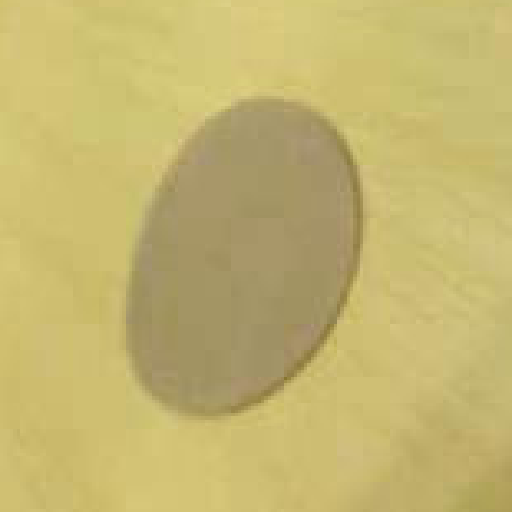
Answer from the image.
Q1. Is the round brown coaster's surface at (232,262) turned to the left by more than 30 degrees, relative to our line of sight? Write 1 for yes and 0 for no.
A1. 1

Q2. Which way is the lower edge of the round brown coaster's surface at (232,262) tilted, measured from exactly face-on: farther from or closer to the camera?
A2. closer

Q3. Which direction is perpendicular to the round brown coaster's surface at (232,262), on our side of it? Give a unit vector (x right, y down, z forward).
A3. [-0.73, -0.17, -0.67]

